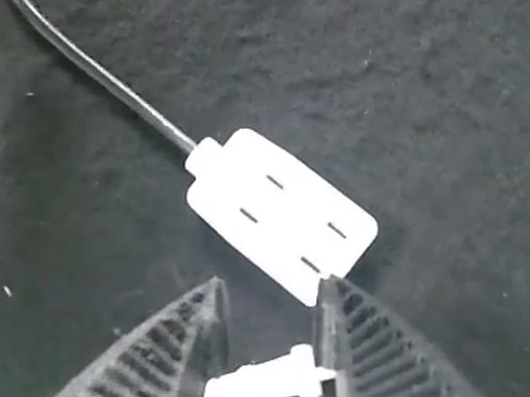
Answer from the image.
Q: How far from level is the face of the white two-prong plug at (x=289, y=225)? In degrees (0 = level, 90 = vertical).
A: 4°
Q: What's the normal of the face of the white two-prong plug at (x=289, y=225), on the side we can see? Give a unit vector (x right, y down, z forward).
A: x=-0.06, y=-0.15, z=-0.99
